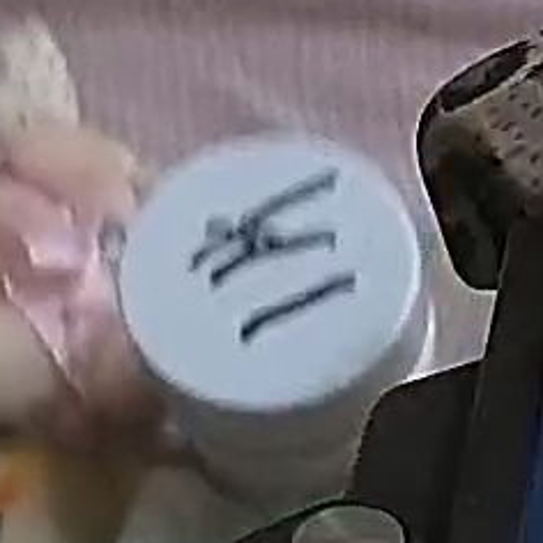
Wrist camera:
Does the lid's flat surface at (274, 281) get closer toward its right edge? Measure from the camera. Yep
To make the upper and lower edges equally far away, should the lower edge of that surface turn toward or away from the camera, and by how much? Turn it 28 degrees away from the camera
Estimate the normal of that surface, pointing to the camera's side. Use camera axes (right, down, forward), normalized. [-0.16, -0.48, -0.86]
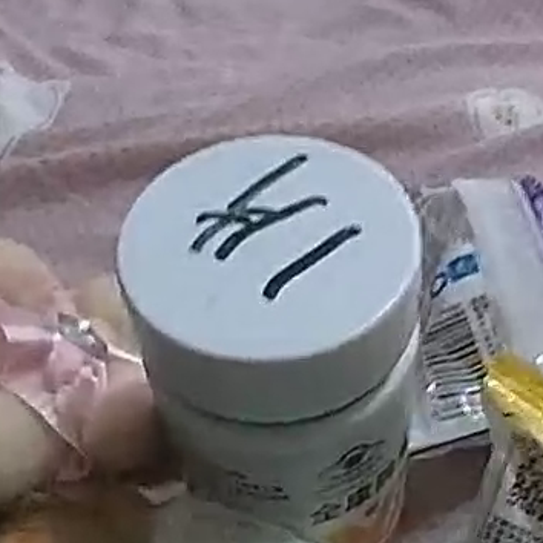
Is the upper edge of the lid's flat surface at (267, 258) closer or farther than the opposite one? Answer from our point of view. Farther
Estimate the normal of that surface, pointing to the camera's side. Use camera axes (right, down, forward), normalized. [-0.09, -0.64, -0.77]
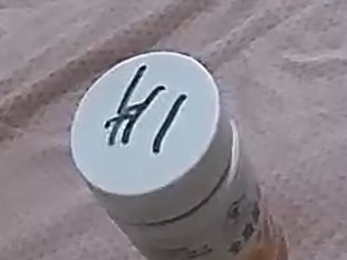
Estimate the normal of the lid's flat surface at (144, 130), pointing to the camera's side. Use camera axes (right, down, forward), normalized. [-0.30, -0.54, -0.79]
